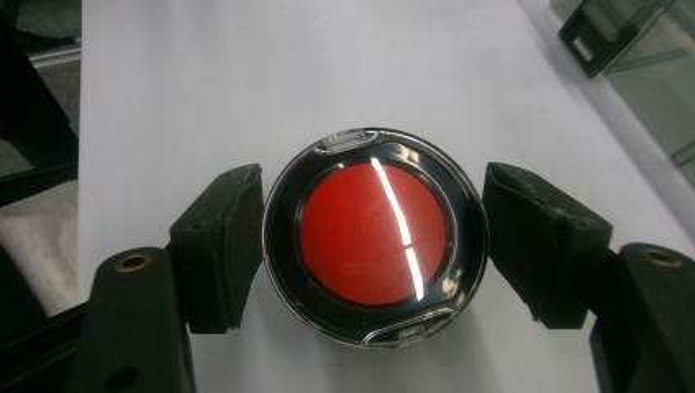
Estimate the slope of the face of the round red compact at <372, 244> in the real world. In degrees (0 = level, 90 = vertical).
9 degrees
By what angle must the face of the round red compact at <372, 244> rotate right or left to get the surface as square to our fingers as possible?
turn it 2 degrees right
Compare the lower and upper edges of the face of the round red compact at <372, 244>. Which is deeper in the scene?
upper
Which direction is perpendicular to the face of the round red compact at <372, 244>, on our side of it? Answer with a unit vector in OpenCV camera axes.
[-0.02, -0.28, -0.96]
